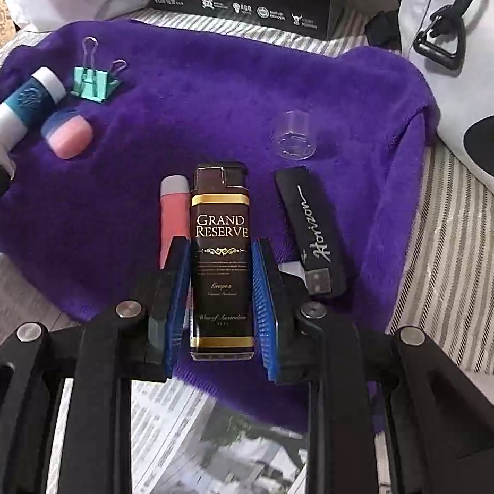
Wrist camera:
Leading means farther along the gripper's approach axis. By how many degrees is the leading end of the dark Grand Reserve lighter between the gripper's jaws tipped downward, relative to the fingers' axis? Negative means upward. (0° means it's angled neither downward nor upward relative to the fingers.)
-47
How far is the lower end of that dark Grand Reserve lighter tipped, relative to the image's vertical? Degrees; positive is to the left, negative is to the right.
-2
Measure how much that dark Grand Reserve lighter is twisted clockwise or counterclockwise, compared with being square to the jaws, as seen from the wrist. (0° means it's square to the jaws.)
2° counterclockwise
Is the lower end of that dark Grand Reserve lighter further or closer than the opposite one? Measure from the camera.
closer
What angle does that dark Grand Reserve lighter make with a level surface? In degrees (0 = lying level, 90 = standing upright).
8°
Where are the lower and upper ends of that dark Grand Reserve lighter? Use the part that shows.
224,360 and 219,162
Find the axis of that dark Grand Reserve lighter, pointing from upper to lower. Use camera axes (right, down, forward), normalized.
x=0.05, y=0.97, z=-0.23
